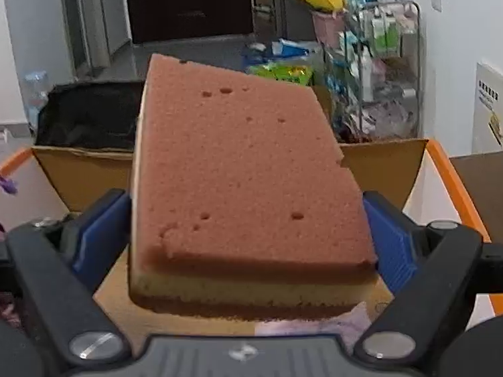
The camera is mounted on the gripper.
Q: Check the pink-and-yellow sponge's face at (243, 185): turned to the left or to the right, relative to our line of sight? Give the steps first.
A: Normal (right, down, forward): x=0.26, y=-0.71, z=-0.65
Result: to the right
